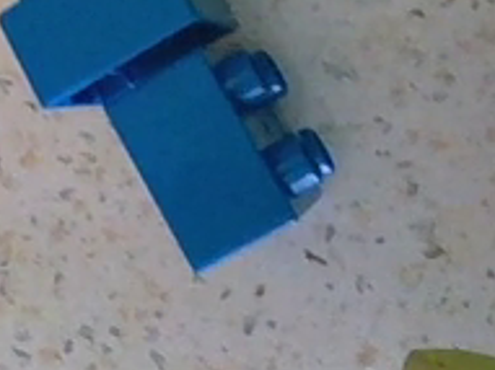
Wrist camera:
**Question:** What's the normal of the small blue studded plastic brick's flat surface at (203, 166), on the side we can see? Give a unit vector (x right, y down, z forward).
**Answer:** [-0.18, 0.09, -0.98]

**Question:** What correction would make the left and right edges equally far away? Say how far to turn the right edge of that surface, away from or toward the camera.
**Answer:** Turn it 13° away from the camera.

